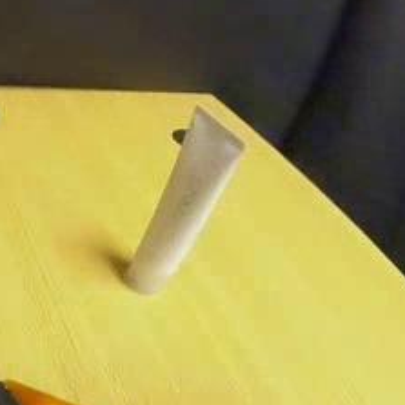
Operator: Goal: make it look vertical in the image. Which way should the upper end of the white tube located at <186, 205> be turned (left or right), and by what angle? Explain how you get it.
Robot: Ends: upper <225, 116>; lower <140, 292>
Result: turn it left by 26°
